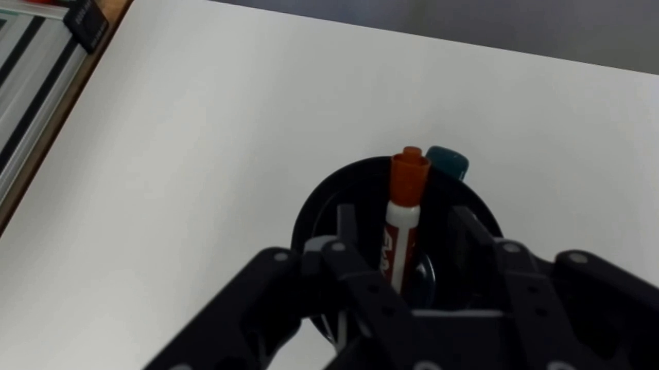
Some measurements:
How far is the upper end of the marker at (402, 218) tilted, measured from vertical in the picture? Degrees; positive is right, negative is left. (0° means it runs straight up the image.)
10
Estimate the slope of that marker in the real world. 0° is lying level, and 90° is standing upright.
45 degrees
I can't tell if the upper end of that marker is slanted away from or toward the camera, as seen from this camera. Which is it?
toward
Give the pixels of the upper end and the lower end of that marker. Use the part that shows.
(414, 146) and (389, 291)
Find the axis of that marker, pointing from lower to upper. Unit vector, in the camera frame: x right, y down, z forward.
[0.08, -0.93, -0.36]
